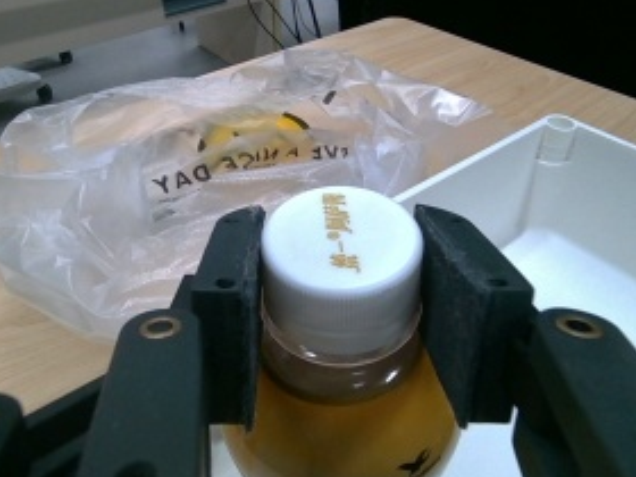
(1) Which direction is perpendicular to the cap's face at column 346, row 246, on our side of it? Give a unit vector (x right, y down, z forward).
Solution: x=0.02, y=-0.74, z=-0.67
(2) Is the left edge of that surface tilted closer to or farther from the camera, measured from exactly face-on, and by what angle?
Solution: 5° closer to the camera
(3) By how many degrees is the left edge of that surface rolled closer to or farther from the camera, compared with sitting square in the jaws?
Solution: 1° farther from the camera
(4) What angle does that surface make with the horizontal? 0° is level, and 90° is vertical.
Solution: 1°
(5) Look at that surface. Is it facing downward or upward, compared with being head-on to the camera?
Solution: upward
